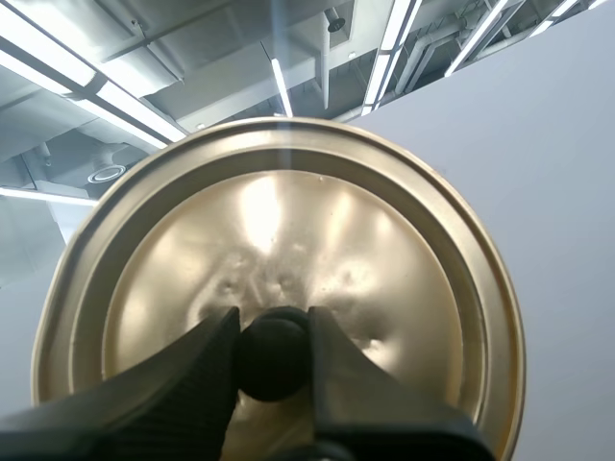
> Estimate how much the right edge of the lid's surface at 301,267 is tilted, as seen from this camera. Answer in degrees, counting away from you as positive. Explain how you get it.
Normal (right, down, forward): x=-0.04, y=-0.19, z=-0.98
Result: -3
